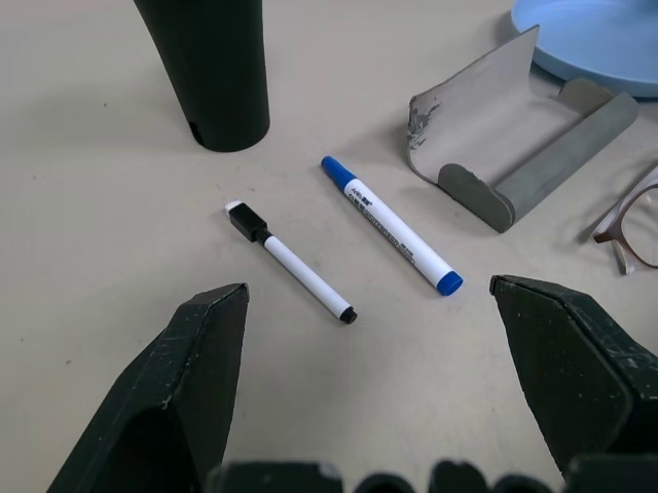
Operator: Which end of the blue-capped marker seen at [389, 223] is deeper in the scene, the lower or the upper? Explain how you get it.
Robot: Ends: upper [324, 158]; lower [455, 290]
Axis, lower to upper (right, down, forward): [-0.57, -0.67, 0.47]
Result: Upper.
